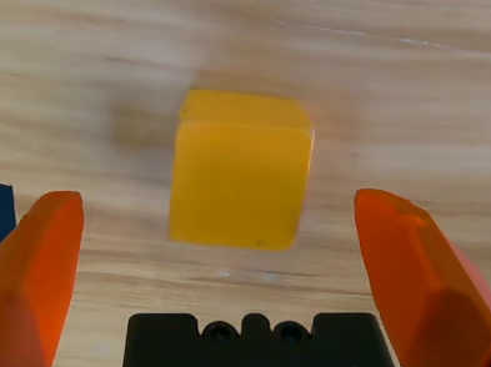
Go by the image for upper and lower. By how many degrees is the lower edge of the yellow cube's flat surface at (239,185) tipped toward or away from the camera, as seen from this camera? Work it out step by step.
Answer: Normal (right, down, forward): [0.04, 0.39, -0.92]
Result: 23 degrees away from the camera
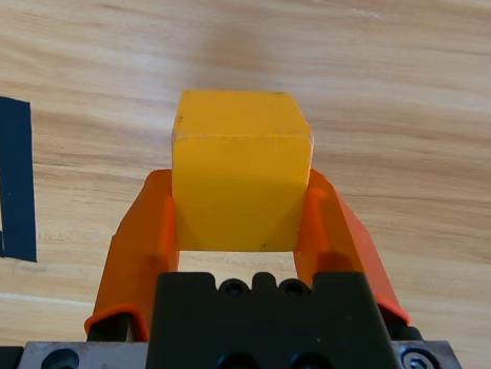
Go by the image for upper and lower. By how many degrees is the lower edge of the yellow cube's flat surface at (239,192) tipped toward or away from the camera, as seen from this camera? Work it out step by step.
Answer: Normal (right, down, forward): [0.09, 0.50, -0.86]
Result: 31 degrees away from the camera
